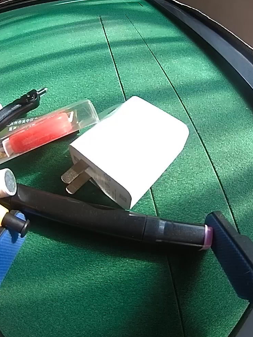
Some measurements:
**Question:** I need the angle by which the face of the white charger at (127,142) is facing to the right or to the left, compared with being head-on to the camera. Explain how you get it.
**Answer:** Normal (right, down, forward): [0.06, -0.51, -0.86]
Result: Right by 4°

